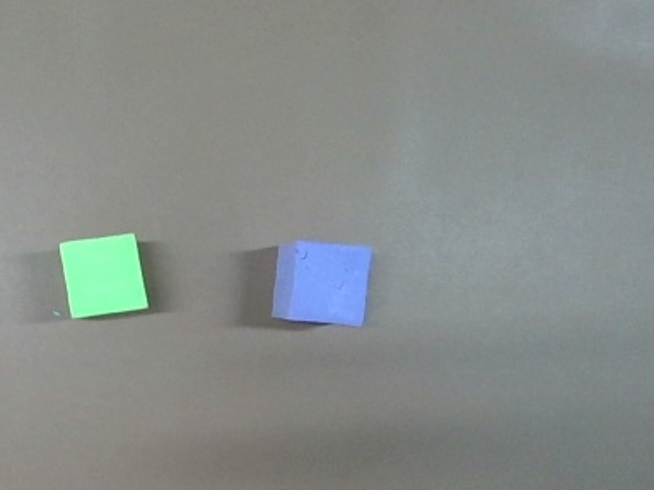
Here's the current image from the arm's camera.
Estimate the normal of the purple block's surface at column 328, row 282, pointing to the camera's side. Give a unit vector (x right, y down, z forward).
x=0.32, y=-0.09, z=-0.94
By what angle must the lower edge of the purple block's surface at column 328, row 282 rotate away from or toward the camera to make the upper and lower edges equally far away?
turn it 2 degrees away from the camera
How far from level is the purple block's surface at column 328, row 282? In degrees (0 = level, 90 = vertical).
1 degree
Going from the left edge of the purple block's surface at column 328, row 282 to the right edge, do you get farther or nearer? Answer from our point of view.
farther
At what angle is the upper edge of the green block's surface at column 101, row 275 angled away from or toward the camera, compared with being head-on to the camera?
3 degrees away from the camera
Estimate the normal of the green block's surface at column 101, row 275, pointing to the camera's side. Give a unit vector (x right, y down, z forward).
x=0.31, y=-0.10, z=-0.95
